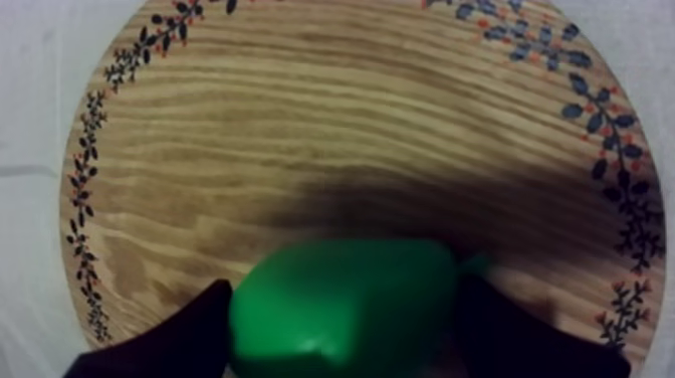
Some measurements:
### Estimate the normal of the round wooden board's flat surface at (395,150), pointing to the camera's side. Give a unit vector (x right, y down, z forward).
(-0.32, 0.16, -0.93)

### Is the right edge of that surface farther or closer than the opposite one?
Closer.

